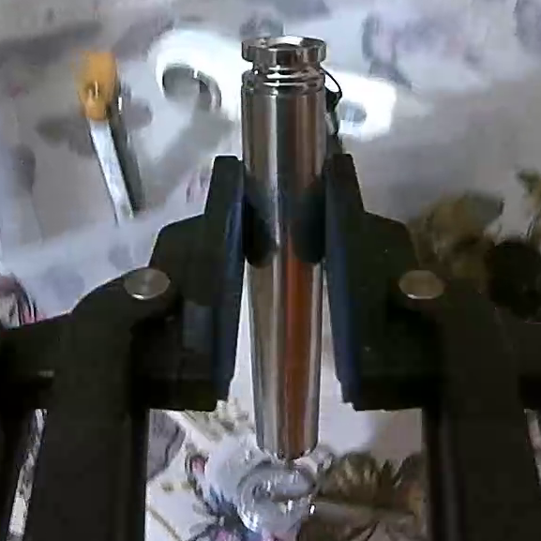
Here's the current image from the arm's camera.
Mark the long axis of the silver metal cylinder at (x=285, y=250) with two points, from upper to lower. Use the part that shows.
(x=283, y=36) and (x=287, y=459)
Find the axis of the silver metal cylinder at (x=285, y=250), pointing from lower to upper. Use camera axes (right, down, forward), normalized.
(-0.01, -0.93, -0.37)
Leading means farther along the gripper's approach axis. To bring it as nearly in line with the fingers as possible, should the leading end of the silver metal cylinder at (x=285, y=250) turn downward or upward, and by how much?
Turn it downward by 73°
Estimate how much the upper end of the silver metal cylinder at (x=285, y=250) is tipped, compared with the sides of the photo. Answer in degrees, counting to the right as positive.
-1
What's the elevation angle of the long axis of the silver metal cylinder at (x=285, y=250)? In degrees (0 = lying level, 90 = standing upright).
49°
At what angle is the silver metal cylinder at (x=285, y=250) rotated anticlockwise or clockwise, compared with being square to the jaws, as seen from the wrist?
Anticlockwise by 1°
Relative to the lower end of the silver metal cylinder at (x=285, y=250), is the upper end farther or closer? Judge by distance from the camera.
Closer
